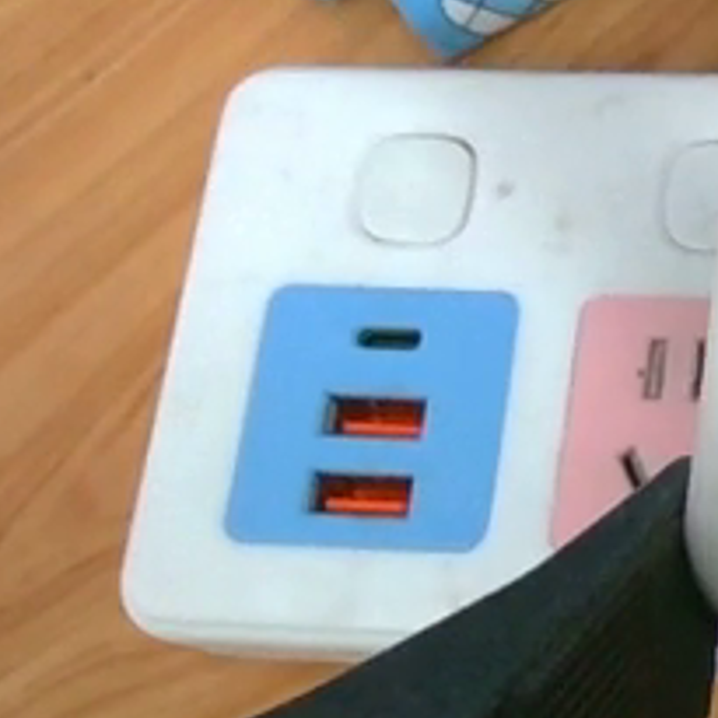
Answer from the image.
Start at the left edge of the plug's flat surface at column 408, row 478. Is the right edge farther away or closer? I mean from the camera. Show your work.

Normal (right, down, forward): [-0.45, -0.24, -0.86]
Result: Closer

